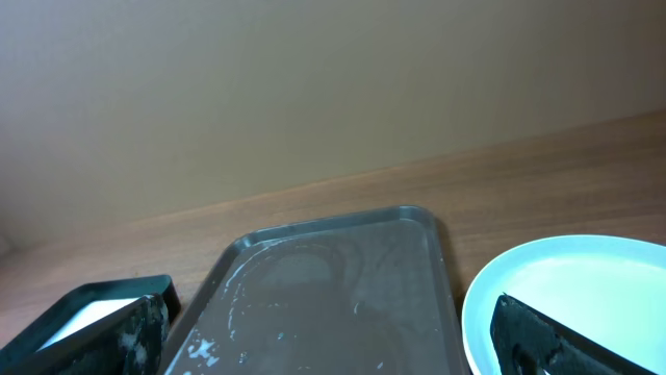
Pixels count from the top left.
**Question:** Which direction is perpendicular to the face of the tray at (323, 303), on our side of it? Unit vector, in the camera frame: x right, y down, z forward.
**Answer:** x=-0.28, y=-0.86, z=-0.42

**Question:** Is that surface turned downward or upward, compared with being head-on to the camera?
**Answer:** up

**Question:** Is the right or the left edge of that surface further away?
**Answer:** left

